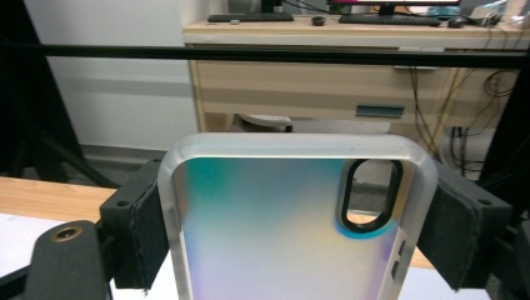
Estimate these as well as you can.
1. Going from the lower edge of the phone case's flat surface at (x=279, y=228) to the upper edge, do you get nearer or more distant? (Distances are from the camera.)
nearer
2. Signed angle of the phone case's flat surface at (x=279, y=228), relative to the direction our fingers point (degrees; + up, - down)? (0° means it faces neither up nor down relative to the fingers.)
-8
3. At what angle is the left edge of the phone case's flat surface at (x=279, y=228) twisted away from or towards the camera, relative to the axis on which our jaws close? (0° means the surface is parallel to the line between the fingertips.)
towards by 3 degrees
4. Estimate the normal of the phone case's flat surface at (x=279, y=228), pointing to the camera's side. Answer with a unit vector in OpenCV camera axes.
[0.05, 0.44, -0.90]
